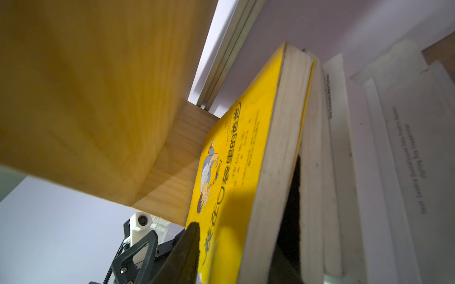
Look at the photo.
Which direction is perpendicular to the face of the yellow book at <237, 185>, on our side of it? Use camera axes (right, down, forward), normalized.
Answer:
x=-0.92, y=-0.34, z=-0.22
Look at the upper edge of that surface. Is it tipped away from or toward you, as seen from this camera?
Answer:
Away
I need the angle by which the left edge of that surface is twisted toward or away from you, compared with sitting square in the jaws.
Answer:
Away by 67 degrees
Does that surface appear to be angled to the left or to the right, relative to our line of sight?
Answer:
Left
